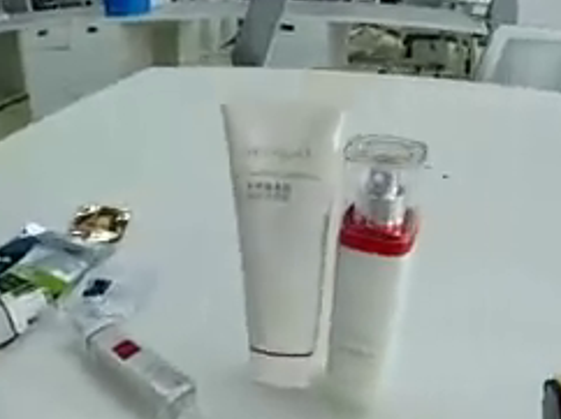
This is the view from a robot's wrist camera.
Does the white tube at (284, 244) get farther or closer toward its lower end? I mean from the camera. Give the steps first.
Ends: lower (282, 385); upper (284, 102)
Axis, upper to lower (right, down, forward): [0.00, 0.92, 0.40]
Result: Farther.
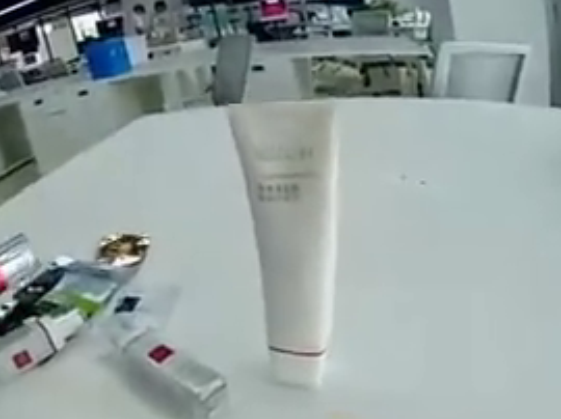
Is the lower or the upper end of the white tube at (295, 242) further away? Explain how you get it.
Ends: upper (276, 101); lower (299, 385)
Axis, lower to upper (right, down, forward): [-0.10, -0.94, -0.34]
Result: Lower.
